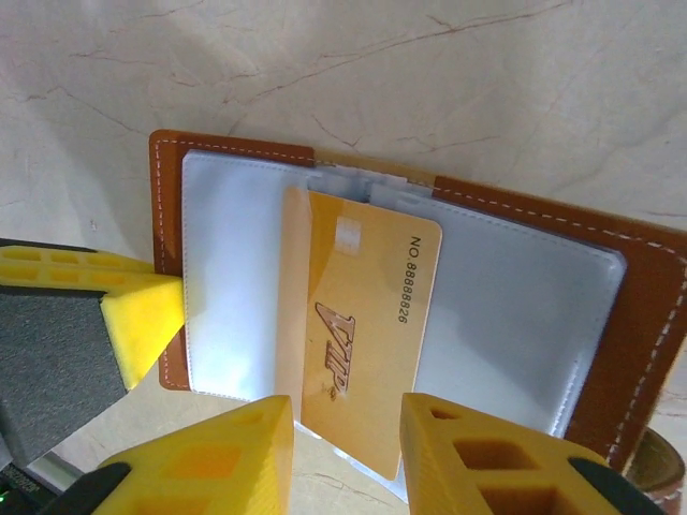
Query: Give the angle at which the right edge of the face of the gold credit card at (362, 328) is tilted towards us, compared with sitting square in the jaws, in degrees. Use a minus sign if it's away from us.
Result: 33
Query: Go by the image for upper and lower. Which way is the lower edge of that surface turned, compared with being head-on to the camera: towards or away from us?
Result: away
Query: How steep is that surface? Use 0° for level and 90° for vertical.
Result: 7 degrees
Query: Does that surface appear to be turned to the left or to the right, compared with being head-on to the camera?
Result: left
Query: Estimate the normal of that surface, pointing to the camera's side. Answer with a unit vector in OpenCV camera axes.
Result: (-0.55, 0.23, -0.81)
